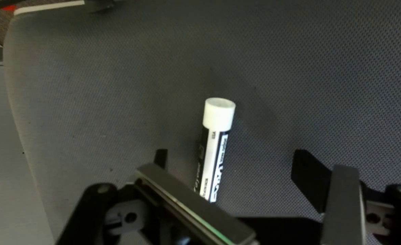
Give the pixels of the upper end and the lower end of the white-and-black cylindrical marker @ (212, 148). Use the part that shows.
(220, 98) and (204, 200)
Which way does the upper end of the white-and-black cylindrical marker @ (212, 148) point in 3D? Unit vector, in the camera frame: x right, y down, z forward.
[0.12, -0.90, -0.43]
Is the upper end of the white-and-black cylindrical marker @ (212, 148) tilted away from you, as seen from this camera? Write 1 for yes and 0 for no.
0
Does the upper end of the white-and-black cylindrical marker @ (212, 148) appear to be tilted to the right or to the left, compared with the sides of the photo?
Right.
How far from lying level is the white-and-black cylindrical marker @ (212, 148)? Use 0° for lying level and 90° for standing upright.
5 degrees.
